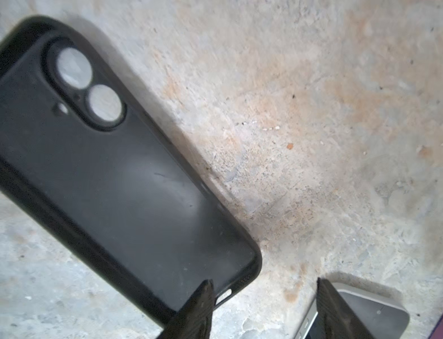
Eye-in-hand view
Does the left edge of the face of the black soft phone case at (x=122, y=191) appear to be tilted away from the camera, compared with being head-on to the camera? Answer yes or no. yes
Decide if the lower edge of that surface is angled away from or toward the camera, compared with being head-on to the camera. away from the camera
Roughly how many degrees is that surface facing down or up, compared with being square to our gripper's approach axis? 13 deg up
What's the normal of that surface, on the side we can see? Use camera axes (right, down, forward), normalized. x=-0.09, y=0.17, z=-0.98
